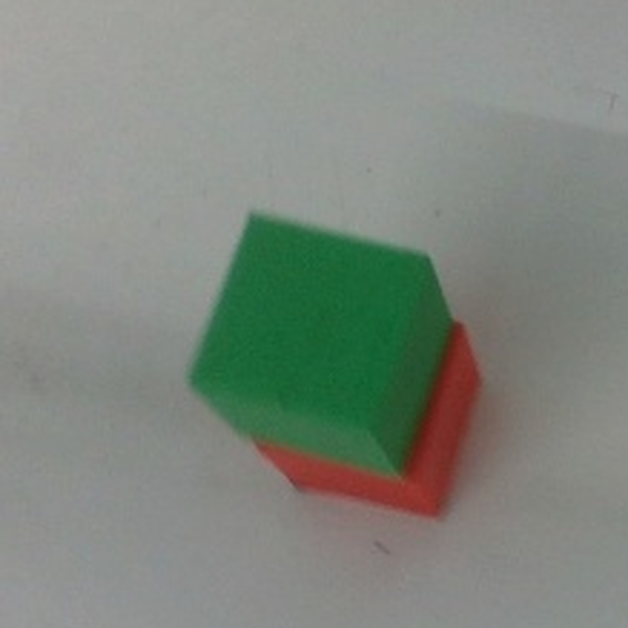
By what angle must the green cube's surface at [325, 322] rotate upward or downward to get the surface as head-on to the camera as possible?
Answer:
turn it 19 degrees down
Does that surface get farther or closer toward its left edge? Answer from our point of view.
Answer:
farther
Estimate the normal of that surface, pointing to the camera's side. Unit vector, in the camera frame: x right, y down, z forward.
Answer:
x=-0.20, y=-0.33, z=-0.92
